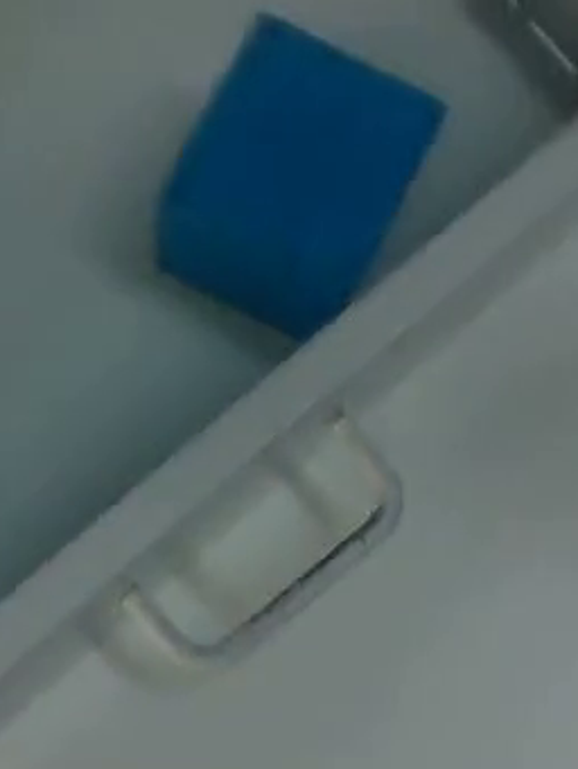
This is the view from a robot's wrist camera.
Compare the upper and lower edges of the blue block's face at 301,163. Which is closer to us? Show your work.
Normal (right, down, forward): (0.00, -0.34, -0.94)
Result: The lower edge.
